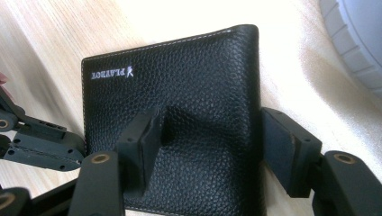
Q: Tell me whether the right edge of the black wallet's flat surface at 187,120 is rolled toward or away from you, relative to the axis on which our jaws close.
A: toward
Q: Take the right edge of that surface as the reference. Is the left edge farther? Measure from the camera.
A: yes
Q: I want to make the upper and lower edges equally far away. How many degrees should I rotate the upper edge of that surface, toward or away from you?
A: turn it away from me by 6°
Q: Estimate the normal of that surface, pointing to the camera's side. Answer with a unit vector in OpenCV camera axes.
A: [-0.36, 0.05, -0.93]
